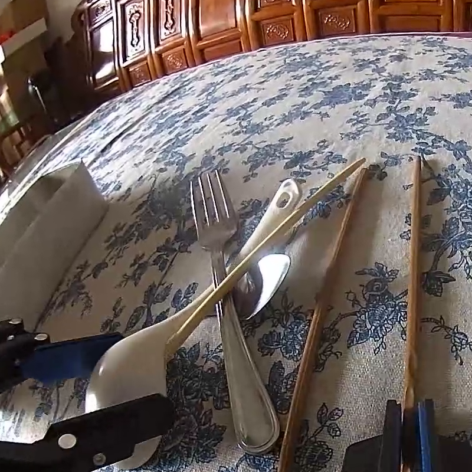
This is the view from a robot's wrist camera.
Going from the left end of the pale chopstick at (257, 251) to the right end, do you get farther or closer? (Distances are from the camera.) Farther
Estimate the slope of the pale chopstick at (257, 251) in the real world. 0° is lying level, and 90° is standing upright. 3 deg
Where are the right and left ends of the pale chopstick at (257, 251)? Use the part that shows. (363, 157) and (163, 357)
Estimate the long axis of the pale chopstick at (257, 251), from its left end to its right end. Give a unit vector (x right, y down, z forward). (0.68, -0.62, 0.40)
